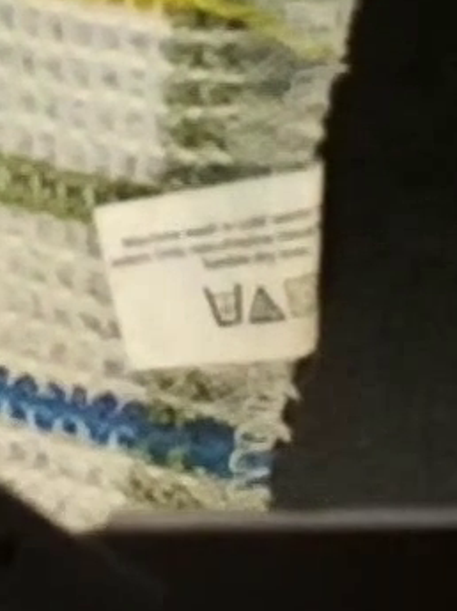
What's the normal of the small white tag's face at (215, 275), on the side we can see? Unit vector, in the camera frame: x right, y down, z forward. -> [-0.26, 0.18, -0.95]
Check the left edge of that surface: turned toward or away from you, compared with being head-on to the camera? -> Away.
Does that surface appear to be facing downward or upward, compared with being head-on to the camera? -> Down.
